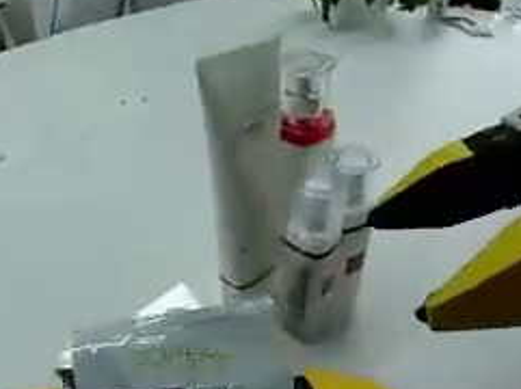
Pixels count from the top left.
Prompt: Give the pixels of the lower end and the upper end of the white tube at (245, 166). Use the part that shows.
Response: (248, 294) and (238, 39)

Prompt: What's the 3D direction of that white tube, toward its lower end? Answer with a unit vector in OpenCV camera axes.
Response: [0.01, 0.85, 0.53]

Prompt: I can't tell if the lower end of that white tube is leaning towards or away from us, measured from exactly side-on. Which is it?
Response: away from us

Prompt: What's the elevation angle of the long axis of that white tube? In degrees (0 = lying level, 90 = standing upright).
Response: 87 degrees

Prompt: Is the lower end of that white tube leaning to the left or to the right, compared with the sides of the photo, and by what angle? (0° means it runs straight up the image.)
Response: to the right by 2 degrees

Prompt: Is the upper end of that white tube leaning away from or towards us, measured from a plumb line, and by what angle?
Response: away from us by 3 degrees

